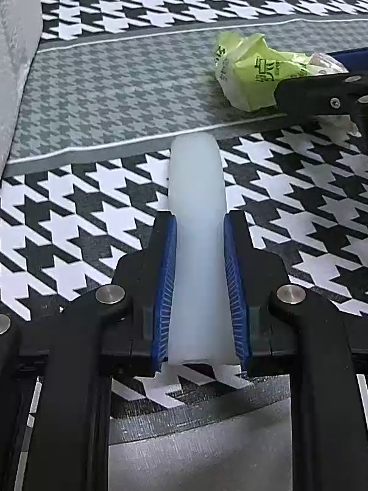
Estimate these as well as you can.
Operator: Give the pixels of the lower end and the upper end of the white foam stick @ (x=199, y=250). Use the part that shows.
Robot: (x=202, y=365) and (x=195, y=133)
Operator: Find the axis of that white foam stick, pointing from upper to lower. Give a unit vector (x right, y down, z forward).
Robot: x=0.00, y=0.84, z=-0.54
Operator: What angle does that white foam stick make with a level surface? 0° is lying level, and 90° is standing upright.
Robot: 4°
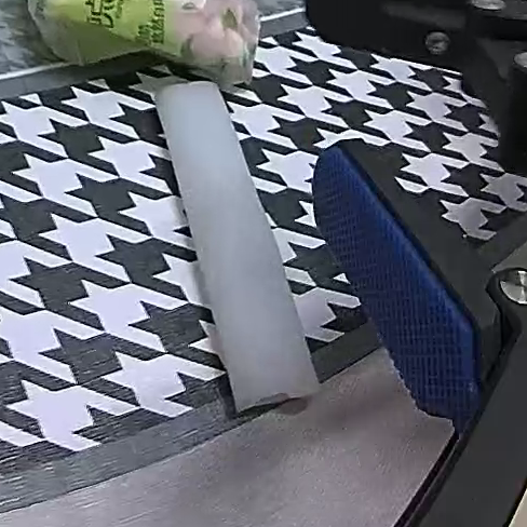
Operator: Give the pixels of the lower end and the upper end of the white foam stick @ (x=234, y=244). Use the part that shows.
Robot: (x=279, y=407) and (x=184, y=81)
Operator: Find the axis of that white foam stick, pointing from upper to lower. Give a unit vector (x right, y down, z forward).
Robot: x=0.28, y=0.85, z=-0.44
